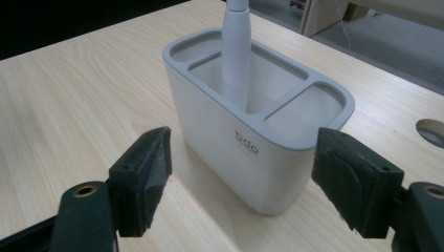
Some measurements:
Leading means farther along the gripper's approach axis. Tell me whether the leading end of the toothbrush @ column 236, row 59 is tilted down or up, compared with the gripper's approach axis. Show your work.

Ends: lower column 234, row 111; upper column 238, row 0
Axis, upper to lower (right, down, forward): x=0.01, y=0.72, z=0.69
Fingers: x=-0.01, y=-0.31, z=0.95
Result: down

